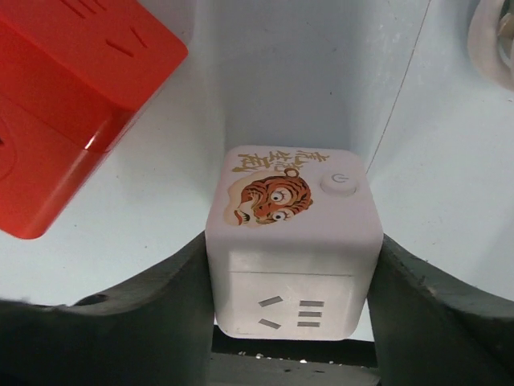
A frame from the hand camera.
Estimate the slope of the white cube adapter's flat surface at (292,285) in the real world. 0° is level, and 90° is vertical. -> 2 degrees
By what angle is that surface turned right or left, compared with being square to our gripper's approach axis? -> Right by 1 degree
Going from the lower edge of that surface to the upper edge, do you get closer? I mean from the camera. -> Yes
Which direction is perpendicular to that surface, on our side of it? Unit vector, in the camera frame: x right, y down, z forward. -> [-0.07, 0.55, -0.83]
